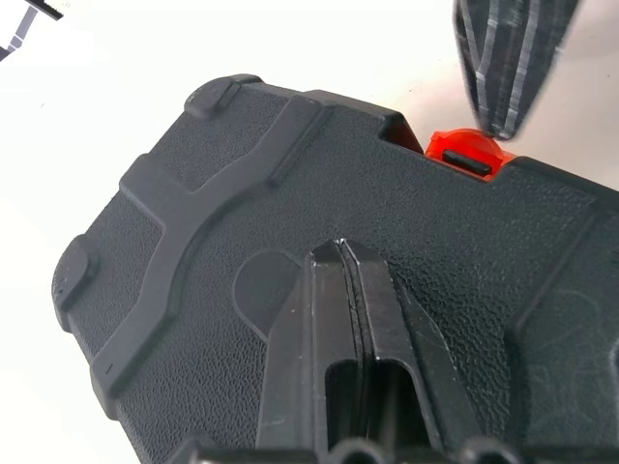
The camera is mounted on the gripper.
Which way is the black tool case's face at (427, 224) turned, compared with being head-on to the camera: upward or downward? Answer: Up
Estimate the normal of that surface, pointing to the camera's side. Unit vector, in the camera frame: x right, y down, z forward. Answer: (-0.38, -0.40, -0.83)
